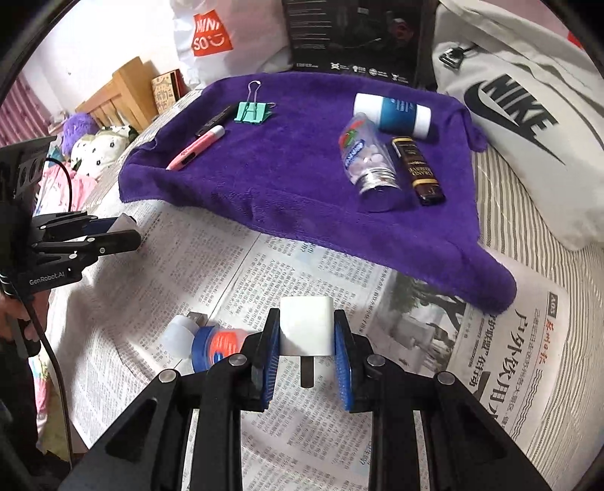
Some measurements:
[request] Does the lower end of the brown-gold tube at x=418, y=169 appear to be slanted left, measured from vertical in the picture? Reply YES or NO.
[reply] NO
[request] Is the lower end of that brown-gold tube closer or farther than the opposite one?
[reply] Closer.
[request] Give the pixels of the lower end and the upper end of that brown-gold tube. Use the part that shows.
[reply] x=435, y=205 and x=398, y=135
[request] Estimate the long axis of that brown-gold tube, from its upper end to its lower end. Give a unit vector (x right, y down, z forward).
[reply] (0.08, 0.87, -0.48)
